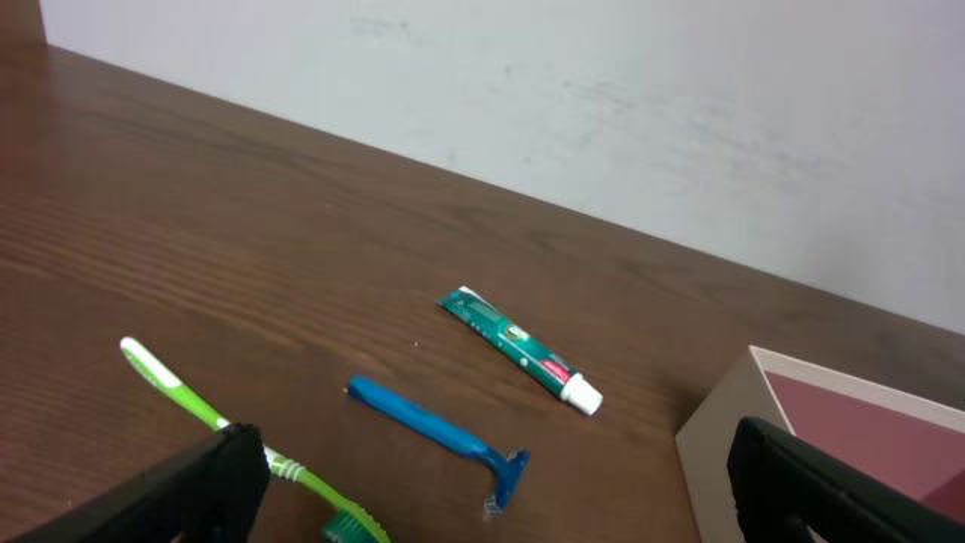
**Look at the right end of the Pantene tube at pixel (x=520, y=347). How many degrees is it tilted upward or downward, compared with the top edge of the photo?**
Down by 38°.

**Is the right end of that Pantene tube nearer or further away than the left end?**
Nearer.

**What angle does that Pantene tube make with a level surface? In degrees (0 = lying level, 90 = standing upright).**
3°.

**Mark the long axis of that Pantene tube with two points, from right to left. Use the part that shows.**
(x=597, y=408) and (x=447, y=288)

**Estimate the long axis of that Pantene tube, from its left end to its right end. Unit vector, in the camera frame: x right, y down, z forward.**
[0.70, 0.52, -0.49]

